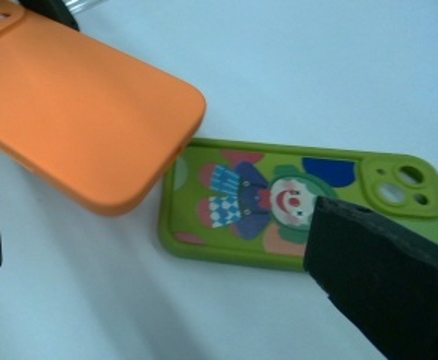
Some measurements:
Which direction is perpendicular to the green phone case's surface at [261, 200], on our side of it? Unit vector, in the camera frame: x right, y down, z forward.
x=0.17, y=-0.50, z=-0.85
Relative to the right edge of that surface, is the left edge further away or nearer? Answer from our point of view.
Nearer.
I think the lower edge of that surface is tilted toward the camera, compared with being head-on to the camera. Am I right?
Yes.
